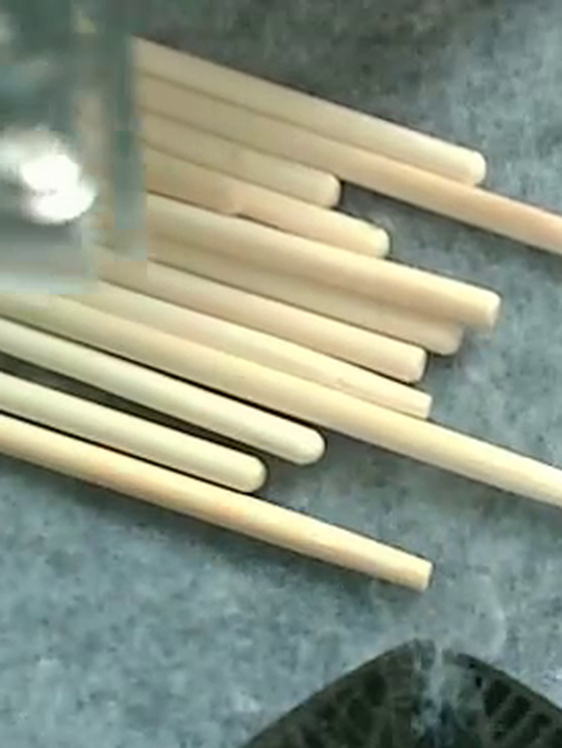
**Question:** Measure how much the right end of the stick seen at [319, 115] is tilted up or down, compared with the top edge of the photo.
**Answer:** down by 19°

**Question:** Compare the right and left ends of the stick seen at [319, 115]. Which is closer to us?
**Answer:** right

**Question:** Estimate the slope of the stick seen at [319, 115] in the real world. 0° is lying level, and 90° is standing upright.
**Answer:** 0°

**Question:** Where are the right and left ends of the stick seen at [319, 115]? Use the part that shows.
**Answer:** [485, 173] and [134, 52]

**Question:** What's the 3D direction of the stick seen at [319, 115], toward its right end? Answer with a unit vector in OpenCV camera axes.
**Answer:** [0.87, 0.33, -0.36]

